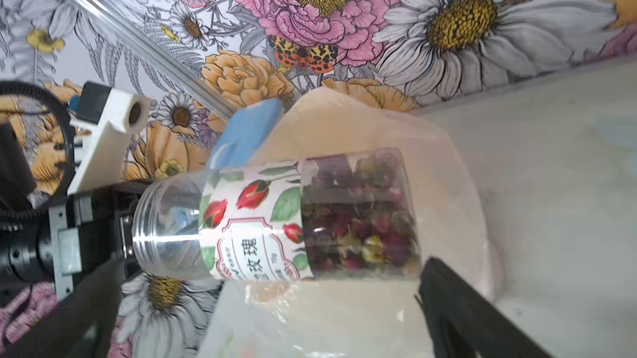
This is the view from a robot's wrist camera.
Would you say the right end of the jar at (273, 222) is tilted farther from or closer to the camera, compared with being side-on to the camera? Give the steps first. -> Ends: right (412, 211); left (132, 234)
Axis, left to right (right, down, forward): x=0.97, y=-0.13, z=-0.20
Result: Closer to the camera.
